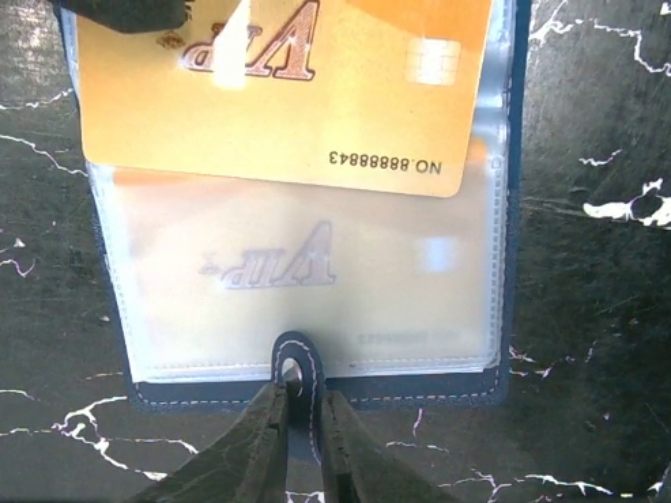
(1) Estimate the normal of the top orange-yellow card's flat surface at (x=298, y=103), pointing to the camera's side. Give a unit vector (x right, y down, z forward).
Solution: [0.01, 0.31, -0.95]
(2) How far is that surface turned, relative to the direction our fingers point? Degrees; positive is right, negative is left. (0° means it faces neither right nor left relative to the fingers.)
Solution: -2
